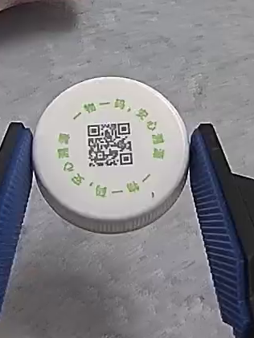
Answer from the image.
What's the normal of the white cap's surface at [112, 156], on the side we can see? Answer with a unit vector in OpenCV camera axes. [0.04, -0.26, -0.96]
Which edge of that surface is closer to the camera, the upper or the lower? Lower
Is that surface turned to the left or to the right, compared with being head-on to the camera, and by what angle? 1 degree right
